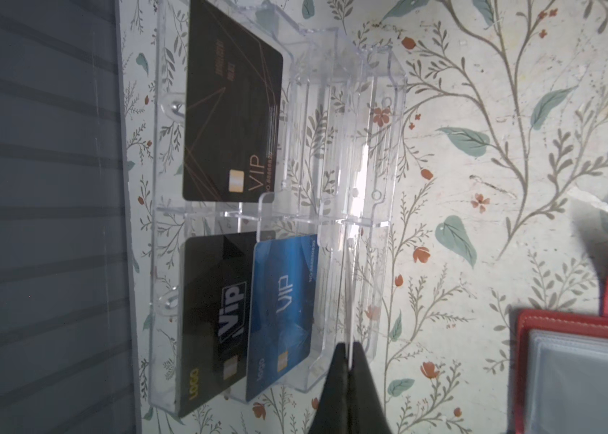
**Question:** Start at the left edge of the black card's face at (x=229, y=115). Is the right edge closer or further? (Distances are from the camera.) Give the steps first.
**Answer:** Normal (right, down, forward): [0.64, 0.17, -0.75]
Result: Further

